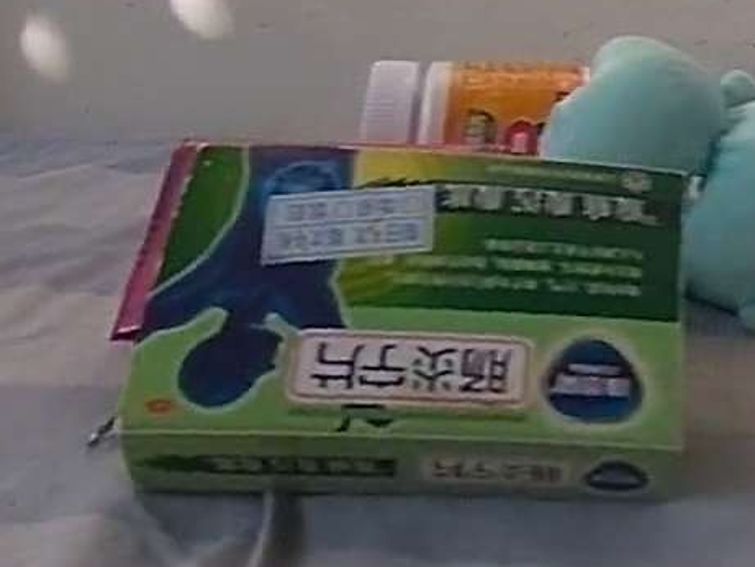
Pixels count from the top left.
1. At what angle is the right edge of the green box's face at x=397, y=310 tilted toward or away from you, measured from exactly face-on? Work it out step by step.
Normal (right, down, forward): (-0.06, -0.63, -0.77)
Result: 3° toward.
